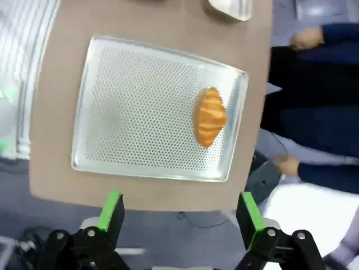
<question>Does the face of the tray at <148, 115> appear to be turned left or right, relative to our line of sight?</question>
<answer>Right.</answer>
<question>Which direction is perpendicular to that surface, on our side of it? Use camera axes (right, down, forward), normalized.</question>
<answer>(0.32, 0.15, -0.93)</answer>
